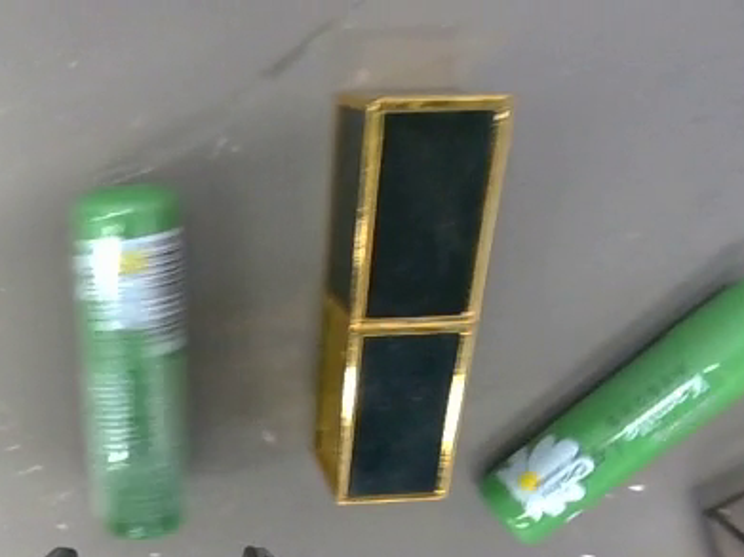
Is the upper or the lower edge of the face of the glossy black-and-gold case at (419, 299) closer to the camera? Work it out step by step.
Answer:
Normal (right, down, forward): (0.27, 0.26, -0.93)
Result: Upper
